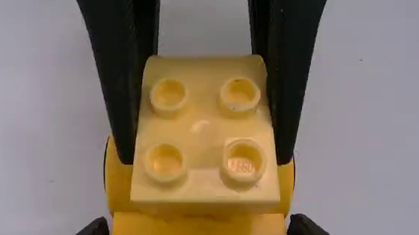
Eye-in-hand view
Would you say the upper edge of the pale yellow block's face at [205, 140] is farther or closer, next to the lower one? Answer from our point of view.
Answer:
farther
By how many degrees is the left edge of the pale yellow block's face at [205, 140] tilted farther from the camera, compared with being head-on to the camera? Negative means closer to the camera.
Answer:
0
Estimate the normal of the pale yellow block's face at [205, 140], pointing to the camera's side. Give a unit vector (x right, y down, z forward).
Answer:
(0.01, -0.41, -0.91)
